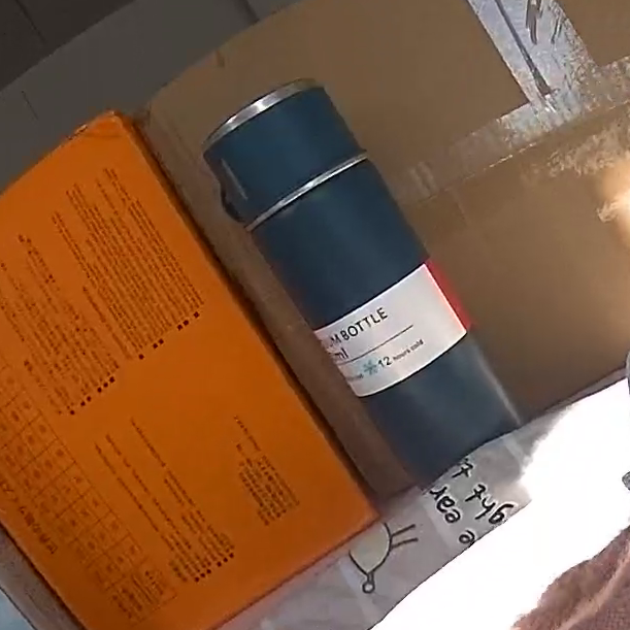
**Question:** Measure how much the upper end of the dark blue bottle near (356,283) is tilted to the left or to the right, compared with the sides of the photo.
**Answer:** 30° left

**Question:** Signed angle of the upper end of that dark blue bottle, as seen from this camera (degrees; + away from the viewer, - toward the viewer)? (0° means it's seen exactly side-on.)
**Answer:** -6

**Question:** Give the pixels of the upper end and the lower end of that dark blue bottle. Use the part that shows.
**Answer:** (253,100) and (461,467)

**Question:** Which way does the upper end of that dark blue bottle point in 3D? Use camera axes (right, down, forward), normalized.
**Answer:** x=-0.51, y=-0.85, z=-0.10

